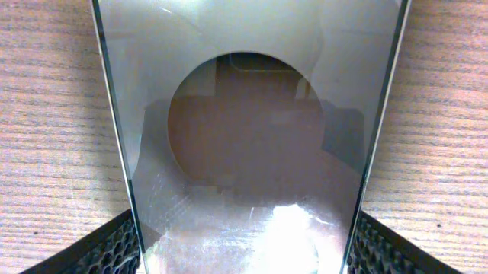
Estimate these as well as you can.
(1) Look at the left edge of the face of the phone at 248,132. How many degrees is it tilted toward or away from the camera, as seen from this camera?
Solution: toward by 1 degree
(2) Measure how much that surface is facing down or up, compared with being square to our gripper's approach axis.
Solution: up by 7 degrees
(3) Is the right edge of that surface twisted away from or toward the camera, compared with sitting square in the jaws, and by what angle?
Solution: away by 1 degree
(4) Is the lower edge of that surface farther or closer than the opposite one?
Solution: farther
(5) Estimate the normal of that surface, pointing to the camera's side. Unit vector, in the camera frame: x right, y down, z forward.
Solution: [0.00, 0.32, -0.95]
